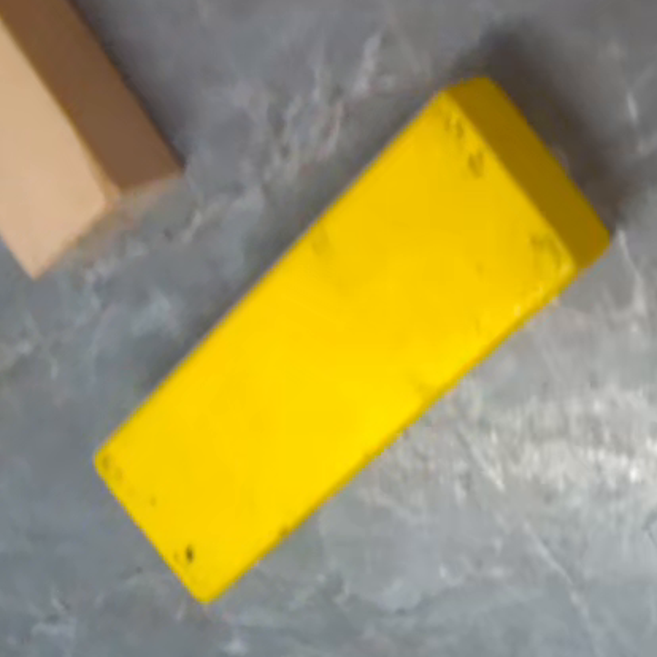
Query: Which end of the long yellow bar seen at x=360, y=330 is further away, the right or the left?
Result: left
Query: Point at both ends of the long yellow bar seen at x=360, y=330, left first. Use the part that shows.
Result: x=144, y=544 and x=547, y=143
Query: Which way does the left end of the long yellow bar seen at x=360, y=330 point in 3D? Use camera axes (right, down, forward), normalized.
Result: (-0.56, 0.55, 0.62)
